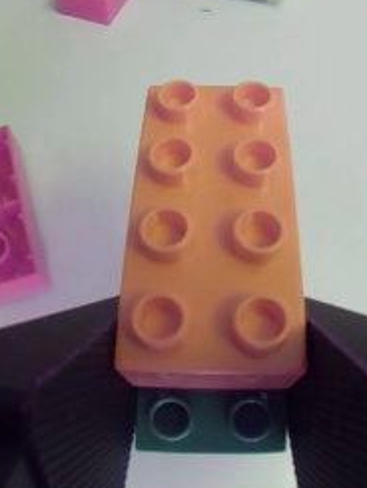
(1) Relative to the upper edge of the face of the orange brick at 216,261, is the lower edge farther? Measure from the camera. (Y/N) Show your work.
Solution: Normal (right, down, forward): [-0.07, -0.44, -0.90]
Result: N
